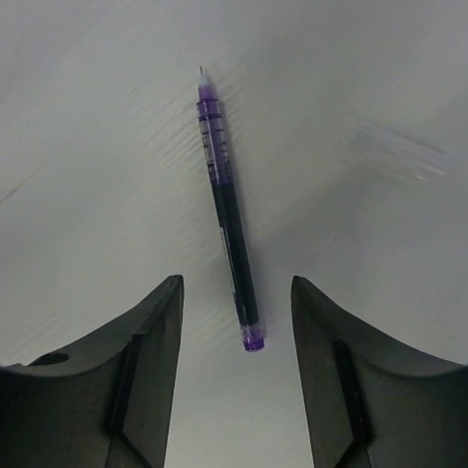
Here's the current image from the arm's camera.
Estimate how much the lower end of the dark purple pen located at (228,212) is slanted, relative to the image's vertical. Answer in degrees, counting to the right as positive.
11
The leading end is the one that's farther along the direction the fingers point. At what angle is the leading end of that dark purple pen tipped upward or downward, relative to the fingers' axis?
upward by 50 degrees
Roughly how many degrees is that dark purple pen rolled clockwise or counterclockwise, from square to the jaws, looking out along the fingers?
counterclockwise by 13 degrees
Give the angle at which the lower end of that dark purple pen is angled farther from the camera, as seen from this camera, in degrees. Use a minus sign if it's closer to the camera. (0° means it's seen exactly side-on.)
7
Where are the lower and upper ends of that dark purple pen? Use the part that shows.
(255,351) and (199,67)
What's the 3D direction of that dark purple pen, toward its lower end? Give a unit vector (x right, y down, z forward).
[0.19, 0.97, 0.16]
